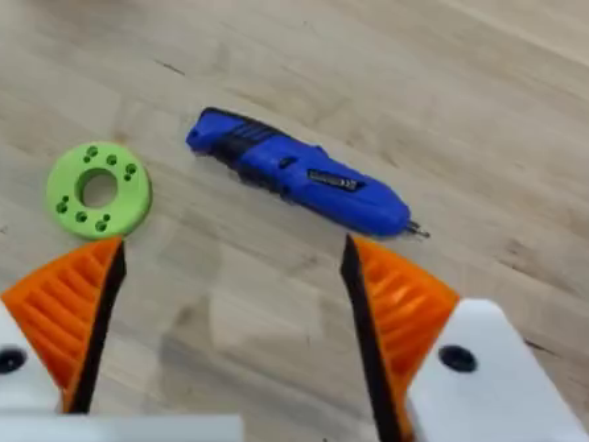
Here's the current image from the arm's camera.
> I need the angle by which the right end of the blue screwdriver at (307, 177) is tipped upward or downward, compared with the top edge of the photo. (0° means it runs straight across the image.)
26 degrees down.
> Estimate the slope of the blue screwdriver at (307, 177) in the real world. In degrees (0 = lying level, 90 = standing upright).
2 degrees.
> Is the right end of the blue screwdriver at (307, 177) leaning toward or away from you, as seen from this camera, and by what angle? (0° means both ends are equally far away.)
1 degree toward.
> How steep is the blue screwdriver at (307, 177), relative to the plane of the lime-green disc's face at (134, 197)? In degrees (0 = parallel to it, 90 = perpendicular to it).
1 degree.
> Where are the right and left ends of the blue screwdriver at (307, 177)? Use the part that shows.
(427, 236) and (194, 121)
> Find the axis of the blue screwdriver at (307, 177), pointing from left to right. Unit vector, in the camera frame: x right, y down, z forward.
(0.89, 0.46, 0.00)
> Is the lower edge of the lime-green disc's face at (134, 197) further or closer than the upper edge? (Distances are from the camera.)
Closer.
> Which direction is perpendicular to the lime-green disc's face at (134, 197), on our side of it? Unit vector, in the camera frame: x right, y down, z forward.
(0.13, -0.22, -0.97)
